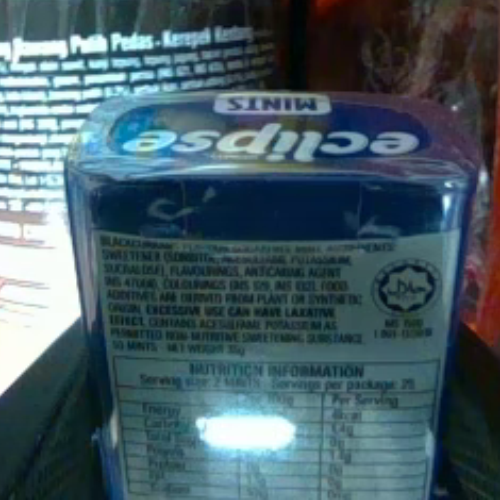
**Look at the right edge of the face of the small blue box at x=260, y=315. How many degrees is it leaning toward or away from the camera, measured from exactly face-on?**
2° toward the camera

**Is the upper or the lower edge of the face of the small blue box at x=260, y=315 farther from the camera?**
The lower edge

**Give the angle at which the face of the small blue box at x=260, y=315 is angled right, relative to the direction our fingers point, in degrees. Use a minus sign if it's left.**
-1

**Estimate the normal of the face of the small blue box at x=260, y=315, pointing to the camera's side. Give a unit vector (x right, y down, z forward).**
[-0.04, 0.49, -0.87]

